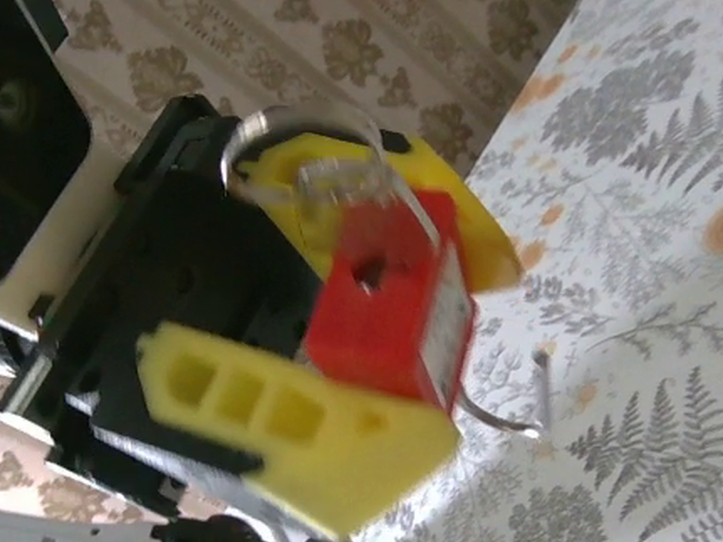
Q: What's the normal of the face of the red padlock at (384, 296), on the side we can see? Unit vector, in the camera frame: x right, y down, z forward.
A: [-0.23, -0.57, -0.79]
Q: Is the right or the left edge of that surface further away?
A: The left edge
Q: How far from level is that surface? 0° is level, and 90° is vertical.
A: 41 degrees
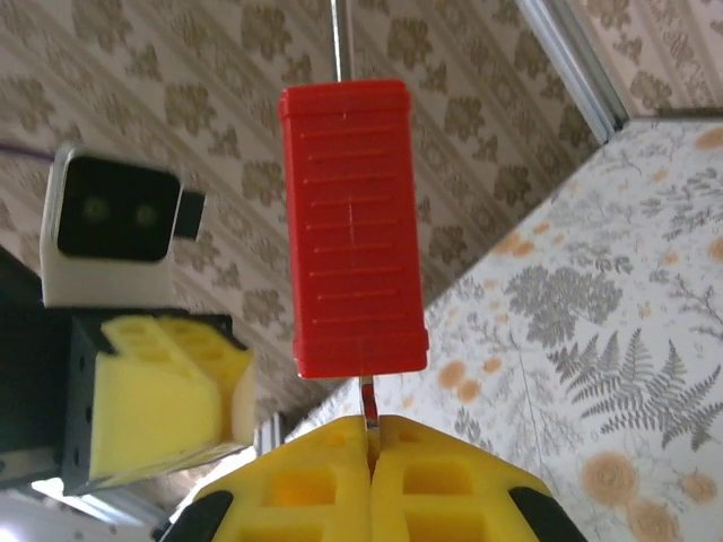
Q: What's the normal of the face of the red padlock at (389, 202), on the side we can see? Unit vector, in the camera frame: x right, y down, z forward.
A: [0.09, -0.04, -1.00]
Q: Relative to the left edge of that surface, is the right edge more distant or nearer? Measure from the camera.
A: More distant
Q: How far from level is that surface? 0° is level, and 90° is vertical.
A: 70 degrees
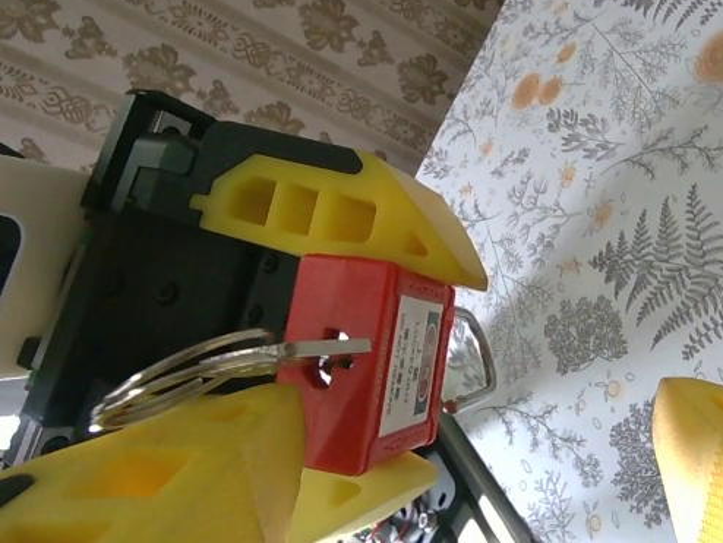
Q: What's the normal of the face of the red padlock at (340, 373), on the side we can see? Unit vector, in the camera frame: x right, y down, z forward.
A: [-0.39, -0.16, -0.91]
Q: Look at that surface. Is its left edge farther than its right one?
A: Yes
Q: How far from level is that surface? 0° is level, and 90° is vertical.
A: 43 degrees
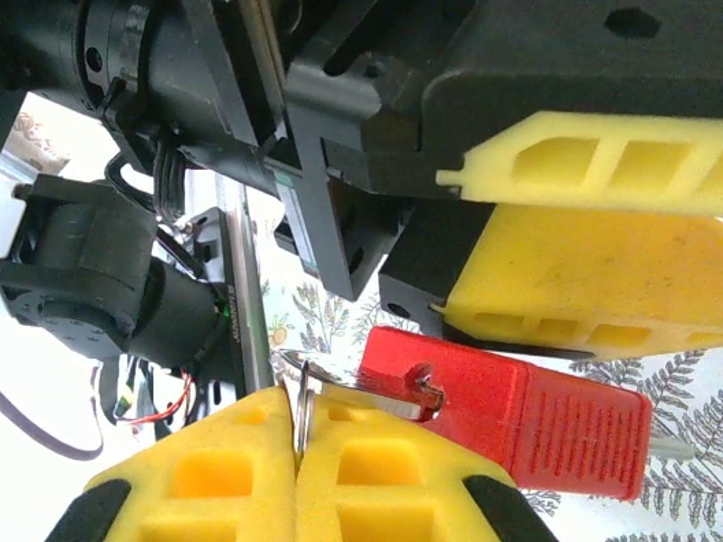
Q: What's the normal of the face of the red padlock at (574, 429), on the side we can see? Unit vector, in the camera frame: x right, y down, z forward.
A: [0.59, 0.06, -0.81]
